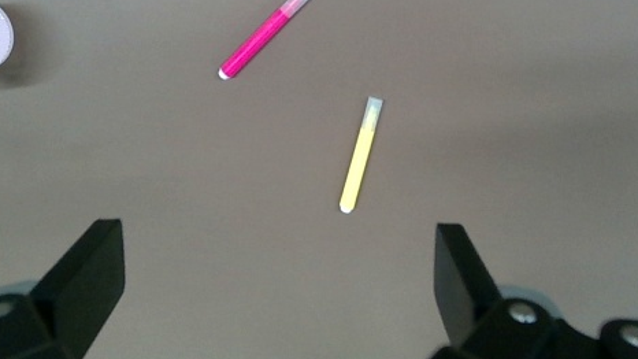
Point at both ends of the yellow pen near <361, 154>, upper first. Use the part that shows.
<376, 97> and <345, 212>
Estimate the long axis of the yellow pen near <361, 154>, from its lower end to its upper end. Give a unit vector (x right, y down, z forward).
[0.25, -0.91, -0.32]
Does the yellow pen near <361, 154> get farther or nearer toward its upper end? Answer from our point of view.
Nearer.
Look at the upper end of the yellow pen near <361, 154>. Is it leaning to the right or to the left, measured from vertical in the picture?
Right.
